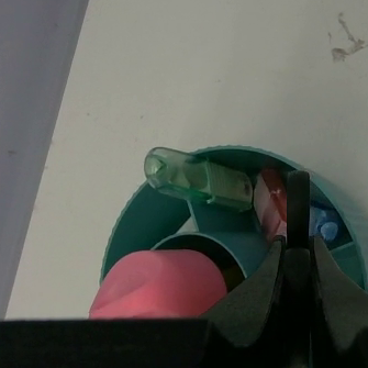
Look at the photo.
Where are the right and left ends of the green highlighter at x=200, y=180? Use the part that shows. x=255, y=195 and x=142, y=165
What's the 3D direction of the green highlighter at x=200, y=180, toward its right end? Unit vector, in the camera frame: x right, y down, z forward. x=0.70, y=0.17, z=0.69
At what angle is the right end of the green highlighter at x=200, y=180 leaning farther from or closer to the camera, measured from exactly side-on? Farther by 47°.
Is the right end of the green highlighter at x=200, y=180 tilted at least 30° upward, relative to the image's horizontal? No.
